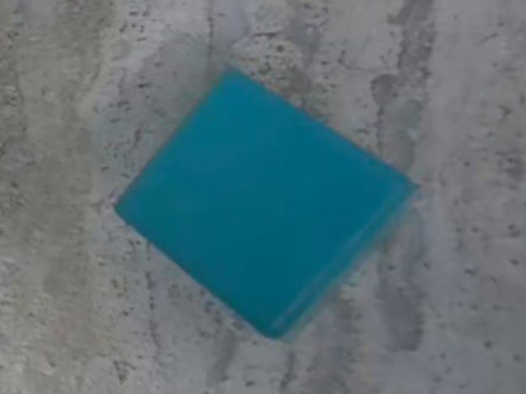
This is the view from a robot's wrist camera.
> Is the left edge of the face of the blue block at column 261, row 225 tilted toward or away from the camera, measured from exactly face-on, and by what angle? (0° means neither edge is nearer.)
6° away from the camera
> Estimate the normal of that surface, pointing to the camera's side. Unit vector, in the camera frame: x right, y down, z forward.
x=-0.10, y=-0.01, z=-0.99
